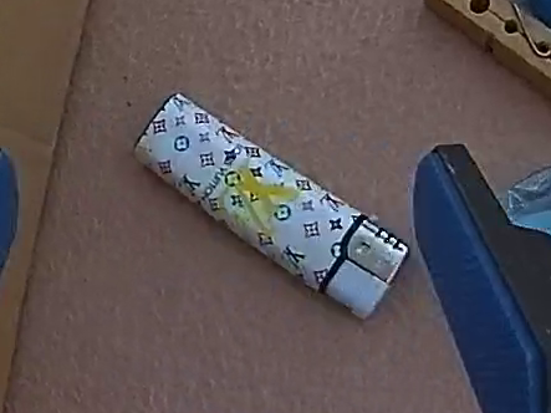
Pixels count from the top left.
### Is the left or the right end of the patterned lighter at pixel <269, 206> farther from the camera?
left

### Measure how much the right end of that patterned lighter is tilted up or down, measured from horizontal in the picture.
35 deg down

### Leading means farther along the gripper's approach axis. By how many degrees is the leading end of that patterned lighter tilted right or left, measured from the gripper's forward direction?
52 deg left

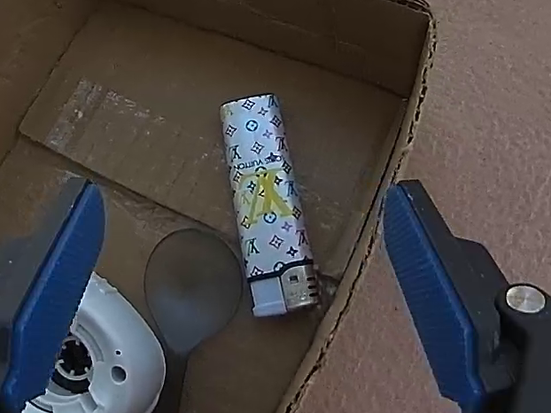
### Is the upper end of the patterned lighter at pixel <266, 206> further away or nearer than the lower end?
further away

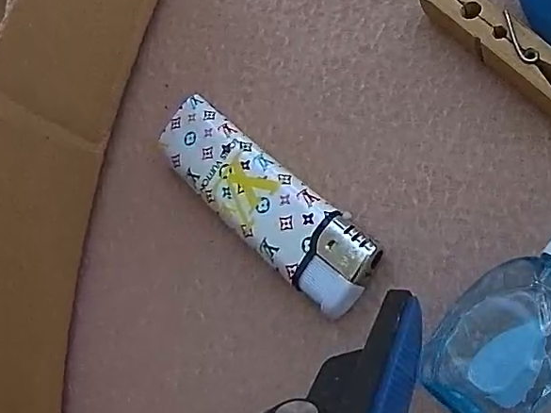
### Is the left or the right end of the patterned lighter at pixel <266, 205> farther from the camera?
left

